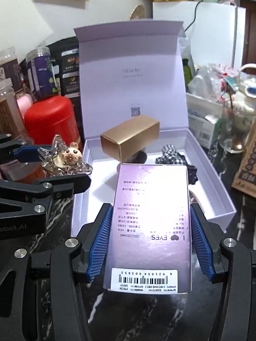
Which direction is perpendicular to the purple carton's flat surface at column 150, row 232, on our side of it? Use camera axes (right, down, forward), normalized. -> [-0.13, -0.56, -0.82]
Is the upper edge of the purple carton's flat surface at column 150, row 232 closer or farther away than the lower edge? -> farther away
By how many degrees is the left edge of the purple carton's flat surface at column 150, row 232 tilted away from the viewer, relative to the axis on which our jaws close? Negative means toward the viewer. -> 2
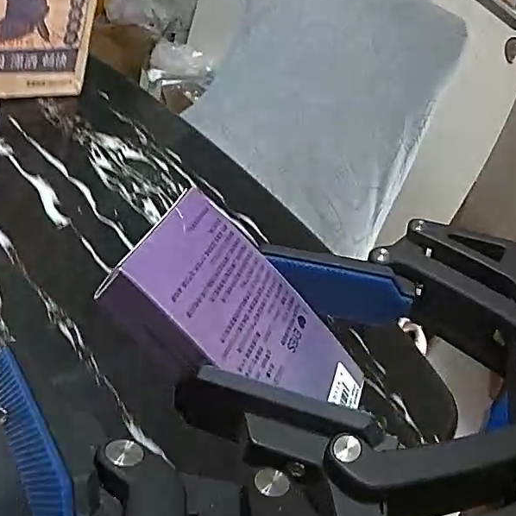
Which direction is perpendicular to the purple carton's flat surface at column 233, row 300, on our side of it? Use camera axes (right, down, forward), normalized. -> [0.63, -0.53, -0.57]
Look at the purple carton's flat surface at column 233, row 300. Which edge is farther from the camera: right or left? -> the right edge
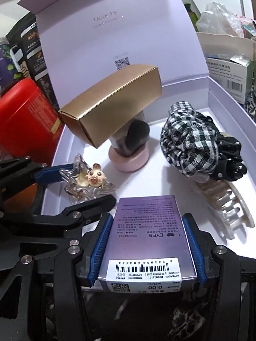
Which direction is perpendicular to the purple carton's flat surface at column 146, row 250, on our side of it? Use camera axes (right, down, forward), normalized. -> [-0.08, -0.95, -0.31]
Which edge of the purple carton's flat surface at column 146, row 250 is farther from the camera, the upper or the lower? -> the upper edge
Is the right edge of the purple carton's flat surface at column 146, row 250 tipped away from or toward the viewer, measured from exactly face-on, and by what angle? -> toward the viewer by 4°
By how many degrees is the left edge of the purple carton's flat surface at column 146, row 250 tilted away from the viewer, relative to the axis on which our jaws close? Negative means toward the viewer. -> 3
